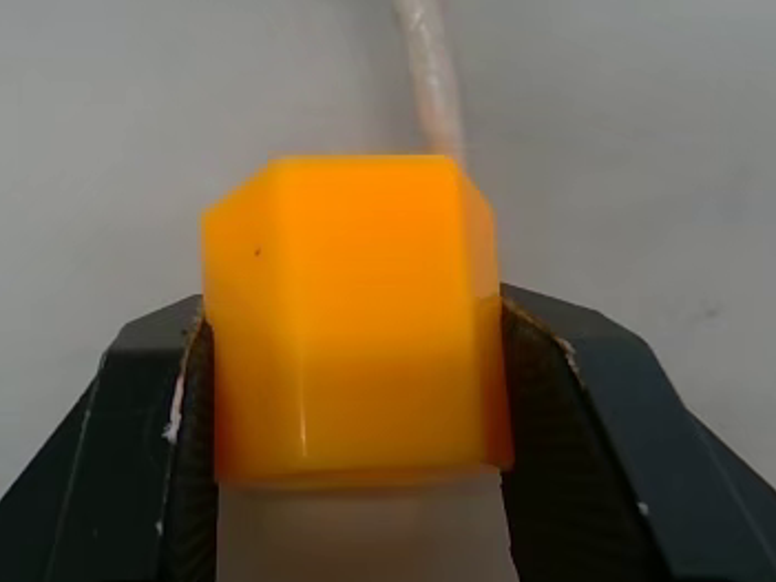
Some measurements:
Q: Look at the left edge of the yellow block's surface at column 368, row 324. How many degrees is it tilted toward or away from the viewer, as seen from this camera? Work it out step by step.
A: Normal (right, down, forward): x=0.19, y=-0.22, z=-0.96
Result: 10° toward
